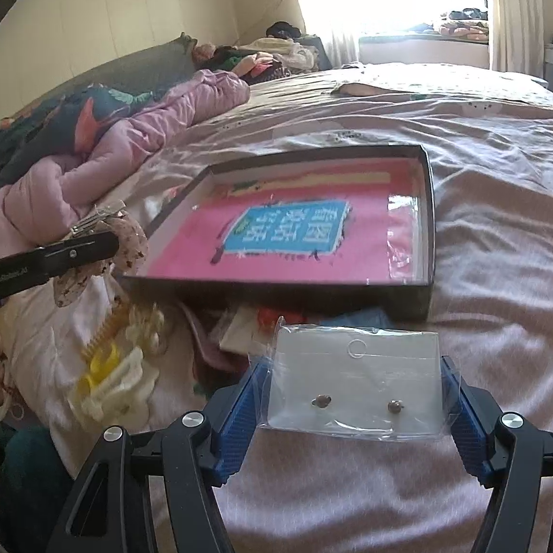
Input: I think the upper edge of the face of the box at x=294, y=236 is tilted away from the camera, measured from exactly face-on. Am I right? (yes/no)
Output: yes
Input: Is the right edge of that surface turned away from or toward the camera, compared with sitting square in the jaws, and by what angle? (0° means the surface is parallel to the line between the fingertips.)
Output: toward the camera by 7 deg
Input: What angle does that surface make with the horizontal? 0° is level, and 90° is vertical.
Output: 2 deg
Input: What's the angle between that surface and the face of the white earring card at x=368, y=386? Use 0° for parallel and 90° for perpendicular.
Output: 13 deg
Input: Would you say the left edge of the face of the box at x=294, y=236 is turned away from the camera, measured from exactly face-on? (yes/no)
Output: yes
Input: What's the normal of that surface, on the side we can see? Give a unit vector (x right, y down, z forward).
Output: [-0.30, -0.69, -0.66]
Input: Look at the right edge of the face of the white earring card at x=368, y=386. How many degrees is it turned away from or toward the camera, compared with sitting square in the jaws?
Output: toward the camera by 3 deg
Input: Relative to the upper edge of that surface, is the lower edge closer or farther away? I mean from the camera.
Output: closer
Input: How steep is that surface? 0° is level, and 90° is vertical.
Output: 14 deg
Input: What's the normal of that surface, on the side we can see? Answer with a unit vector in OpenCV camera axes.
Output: [-0.27, -0.51, -0.81]
